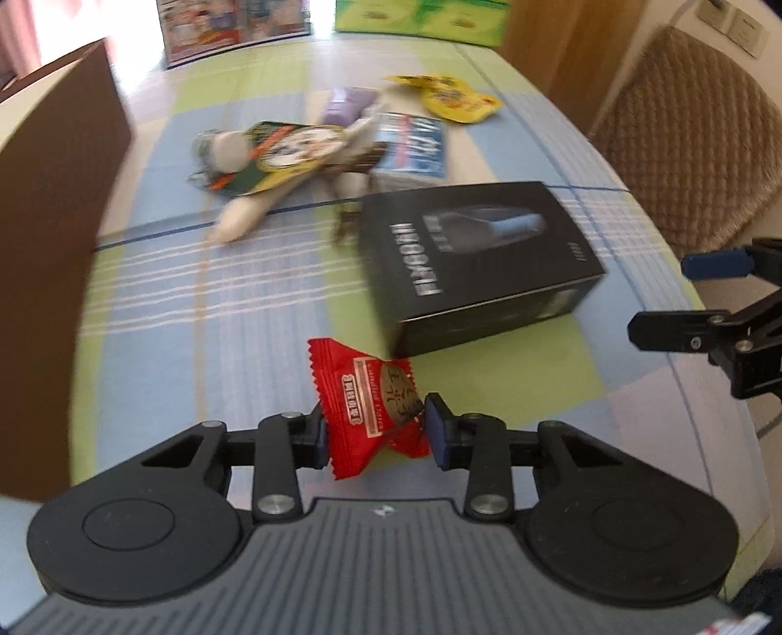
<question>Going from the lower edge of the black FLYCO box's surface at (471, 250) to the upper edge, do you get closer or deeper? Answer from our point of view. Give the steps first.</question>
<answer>Normal (right, down, forward): x=0.10, y=-0.47, z=-0.88
Result: Deeper</answer>
